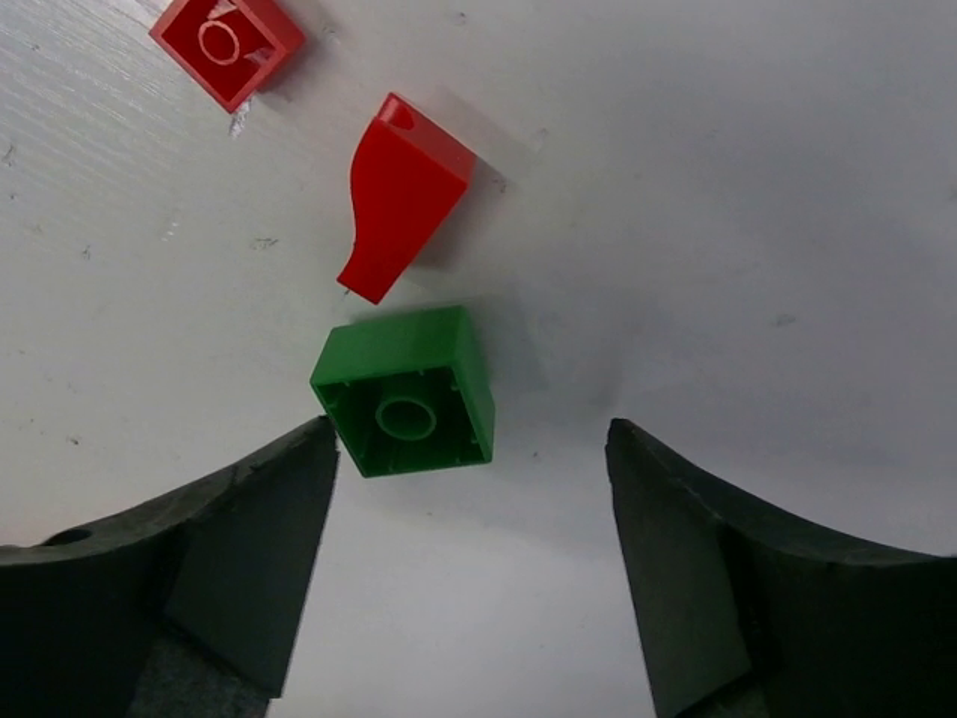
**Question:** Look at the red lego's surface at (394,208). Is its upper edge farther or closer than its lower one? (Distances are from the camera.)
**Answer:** Closer

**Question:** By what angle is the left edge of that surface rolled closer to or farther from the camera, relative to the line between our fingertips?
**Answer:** 0°

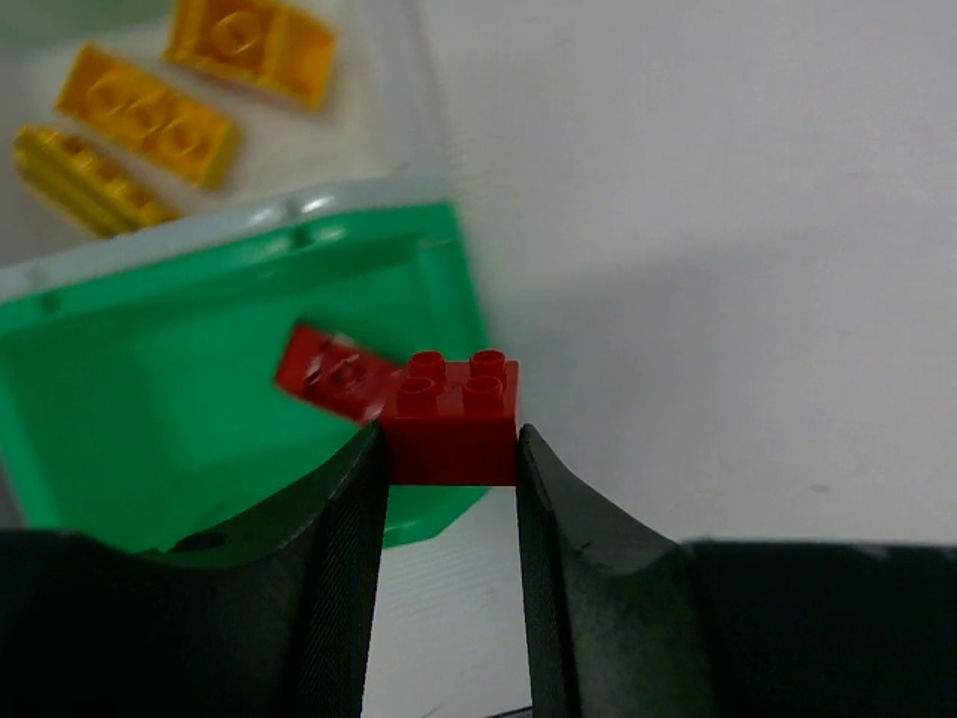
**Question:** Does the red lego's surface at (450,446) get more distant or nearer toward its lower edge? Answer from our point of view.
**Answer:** More distant

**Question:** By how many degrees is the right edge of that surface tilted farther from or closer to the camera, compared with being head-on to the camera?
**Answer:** Closer by 6°

